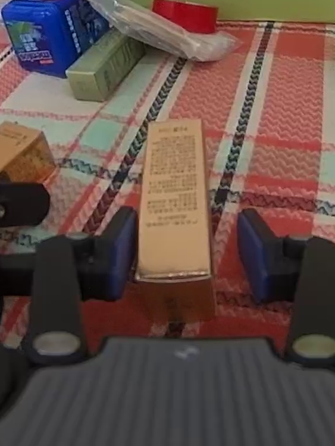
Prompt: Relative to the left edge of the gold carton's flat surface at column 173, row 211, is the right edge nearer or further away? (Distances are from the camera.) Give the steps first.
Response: Normal (right, down, forward): x=-0.16, y=-0.65, z=-0.74
Result: Nearer.

